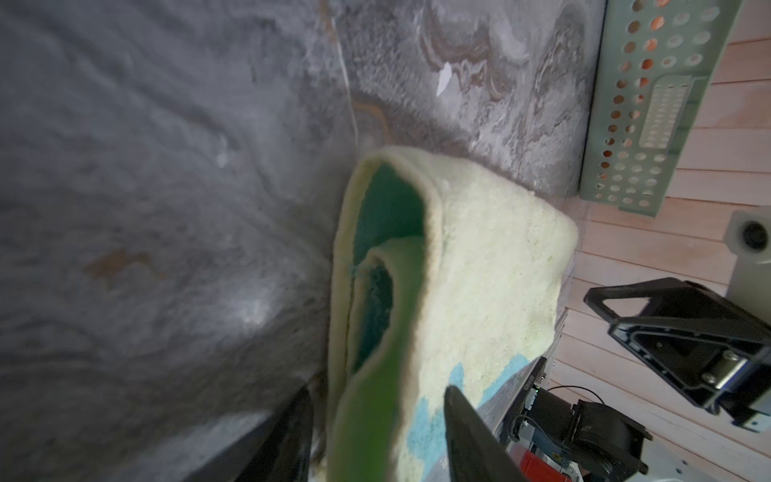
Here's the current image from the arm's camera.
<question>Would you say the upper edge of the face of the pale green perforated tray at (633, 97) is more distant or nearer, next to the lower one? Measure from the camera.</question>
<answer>nearer</answer>
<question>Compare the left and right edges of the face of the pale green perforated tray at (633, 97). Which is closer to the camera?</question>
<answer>right</answer>
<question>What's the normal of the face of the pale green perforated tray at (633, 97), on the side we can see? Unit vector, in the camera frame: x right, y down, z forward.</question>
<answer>(-0.68, 0.66, -0.32)</answer>
